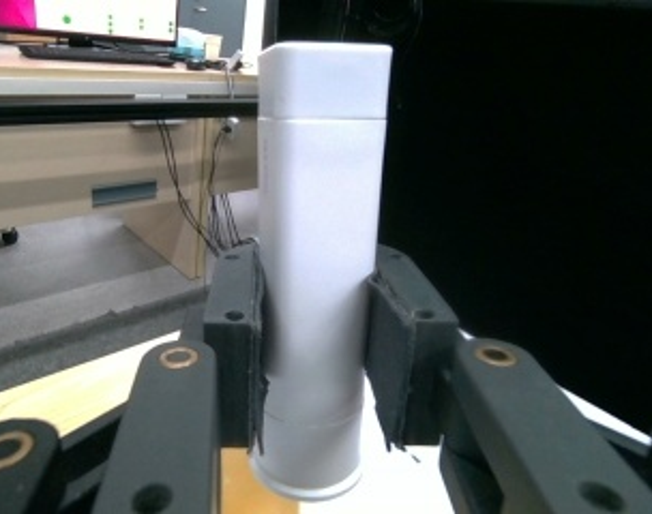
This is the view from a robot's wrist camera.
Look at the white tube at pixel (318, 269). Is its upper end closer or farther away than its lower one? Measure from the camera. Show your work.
Ends: upper (322, 42); lower (313, 500)
Axis, lower to upper (right, down, forward): x=0.02, y=-0.97, z=-0.25
Result: closer

